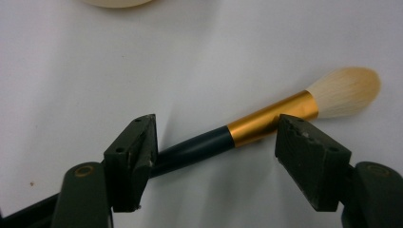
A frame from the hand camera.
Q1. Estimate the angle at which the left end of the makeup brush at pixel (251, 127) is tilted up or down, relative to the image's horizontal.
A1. down by 22°

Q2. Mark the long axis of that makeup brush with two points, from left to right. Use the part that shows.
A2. (148, 168) and (378, 77)

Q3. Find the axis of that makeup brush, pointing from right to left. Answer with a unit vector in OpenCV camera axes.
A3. x=-0.93, y=0.37, z=0.04

